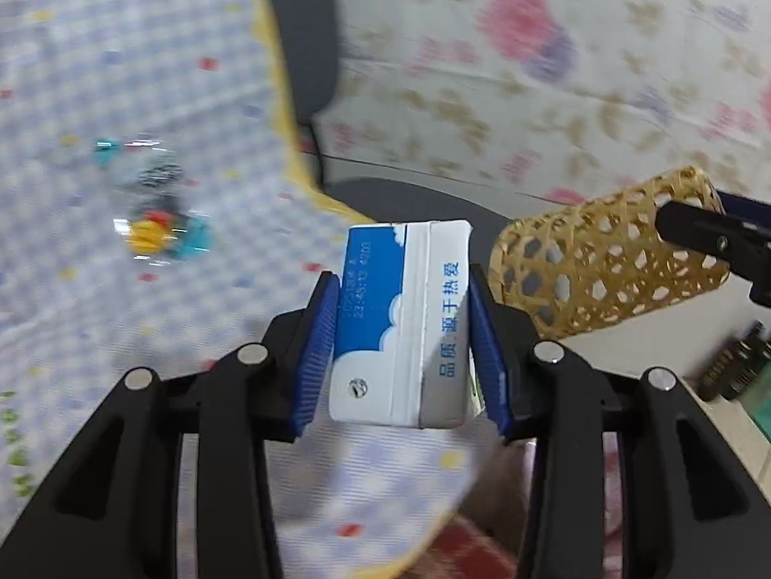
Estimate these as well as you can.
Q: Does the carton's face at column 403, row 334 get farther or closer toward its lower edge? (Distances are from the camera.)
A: closer
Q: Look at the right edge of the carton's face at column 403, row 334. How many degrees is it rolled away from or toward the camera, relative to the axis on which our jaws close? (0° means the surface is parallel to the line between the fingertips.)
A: 9 degrees toward
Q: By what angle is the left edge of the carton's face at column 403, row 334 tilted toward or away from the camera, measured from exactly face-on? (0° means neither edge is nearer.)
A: 8 degrees away
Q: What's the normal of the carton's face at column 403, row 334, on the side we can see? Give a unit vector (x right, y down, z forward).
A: x=-0.18, y=-0.27, z=-0.95
